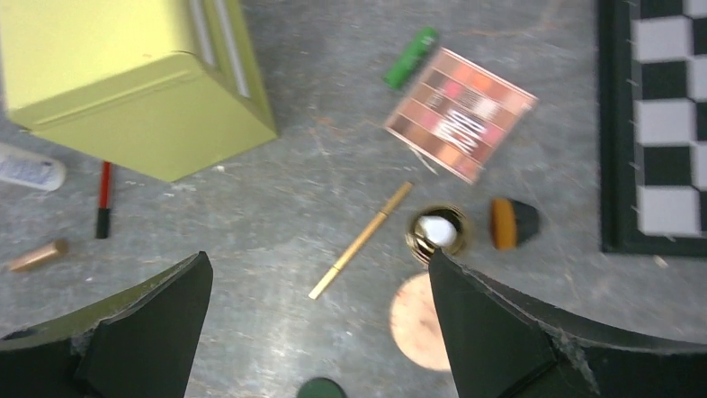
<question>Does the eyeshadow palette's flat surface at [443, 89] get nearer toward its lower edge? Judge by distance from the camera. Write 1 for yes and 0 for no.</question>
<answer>1</answer>
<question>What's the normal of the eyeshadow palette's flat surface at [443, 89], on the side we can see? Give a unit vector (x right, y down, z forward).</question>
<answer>(-0.20, -0.19, -0.96)</answer>
